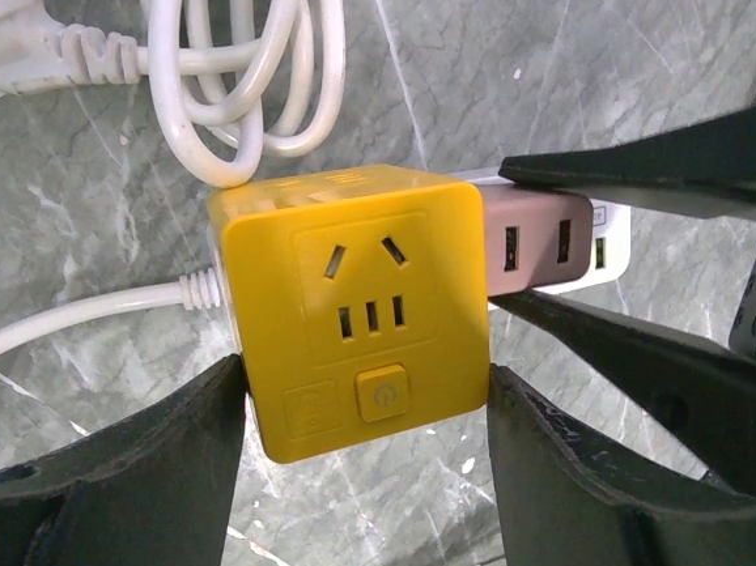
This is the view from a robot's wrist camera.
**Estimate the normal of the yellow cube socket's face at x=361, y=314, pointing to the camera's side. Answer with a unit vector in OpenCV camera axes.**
(0.29, 0.23, -0.93)

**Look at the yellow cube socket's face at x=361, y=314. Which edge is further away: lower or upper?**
The lower edge.

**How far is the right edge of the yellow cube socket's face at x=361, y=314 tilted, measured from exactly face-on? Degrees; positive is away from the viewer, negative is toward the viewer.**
16

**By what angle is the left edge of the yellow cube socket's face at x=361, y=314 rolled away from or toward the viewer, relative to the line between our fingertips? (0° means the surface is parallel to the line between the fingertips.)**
Toward the viewer by 19°.

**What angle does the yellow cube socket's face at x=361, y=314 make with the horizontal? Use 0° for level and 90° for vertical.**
3°.

